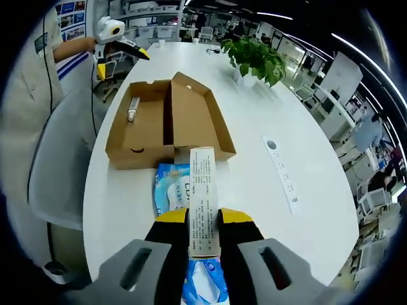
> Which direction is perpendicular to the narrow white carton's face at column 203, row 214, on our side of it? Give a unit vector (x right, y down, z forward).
x=-0.01, y=-0.60, z=-0.80
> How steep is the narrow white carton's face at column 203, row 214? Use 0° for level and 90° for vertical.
10°.
